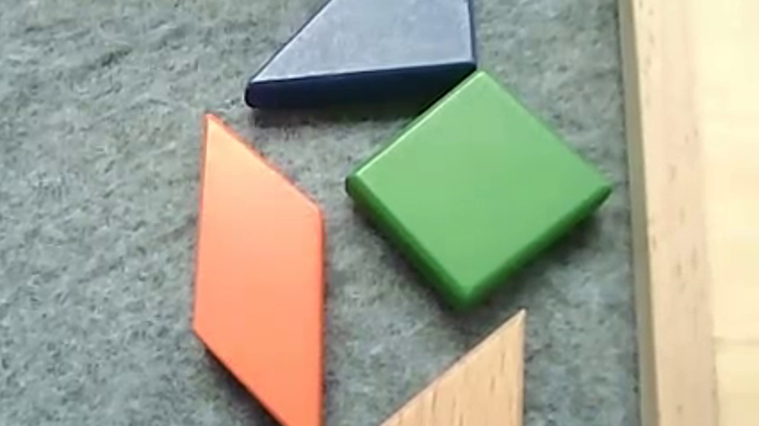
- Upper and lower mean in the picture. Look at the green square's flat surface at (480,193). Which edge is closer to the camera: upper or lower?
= Lower.
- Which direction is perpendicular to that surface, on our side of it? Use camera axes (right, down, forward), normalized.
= (0.02, -0.40, -0.92)
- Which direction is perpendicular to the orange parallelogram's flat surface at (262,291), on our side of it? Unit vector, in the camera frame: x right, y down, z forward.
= (0.00, -0.40, -0.92)
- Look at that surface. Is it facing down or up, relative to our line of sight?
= Up.
